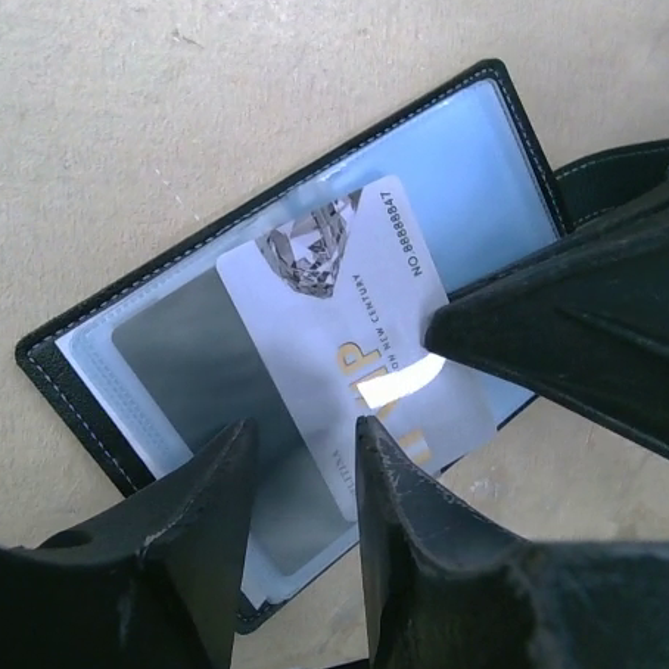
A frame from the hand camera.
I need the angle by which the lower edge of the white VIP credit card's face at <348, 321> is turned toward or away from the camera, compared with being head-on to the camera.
8° away from the camera.
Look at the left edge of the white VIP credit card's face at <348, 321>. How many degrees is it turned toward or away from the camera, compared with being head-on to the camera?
21° toward the camera.
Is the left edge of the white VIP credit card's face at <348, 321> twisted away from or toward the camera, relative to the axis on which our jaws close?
Toward the camera.
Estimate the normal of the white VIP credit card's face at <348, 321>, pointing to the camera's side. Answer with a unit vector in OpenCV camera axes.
[0.33, 0.15, -0.93]
